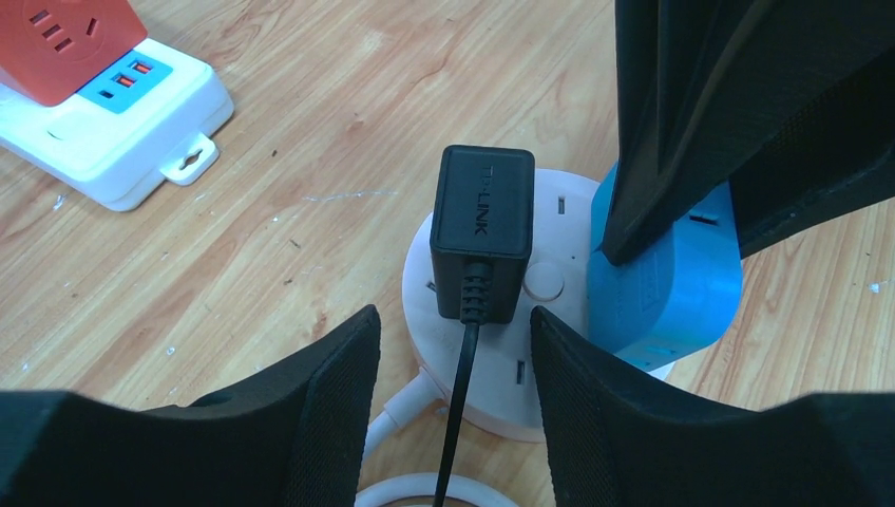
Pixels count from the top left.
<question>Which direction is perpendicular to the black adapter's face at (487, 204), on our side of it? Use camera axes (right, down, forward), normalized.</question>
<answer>(-0.04, -0.45, -0.89)</answer>
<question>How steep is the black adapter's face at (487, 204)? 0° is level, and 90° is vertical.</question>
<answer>1 deg</answer>
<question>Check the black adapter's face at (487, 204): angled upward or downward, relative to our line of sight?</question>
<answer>up</answer>
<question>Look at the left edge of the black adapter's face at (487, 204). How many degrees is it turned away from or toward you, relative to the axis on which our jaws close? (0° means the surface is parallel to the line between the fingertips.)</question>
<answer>1 deg away</answer>
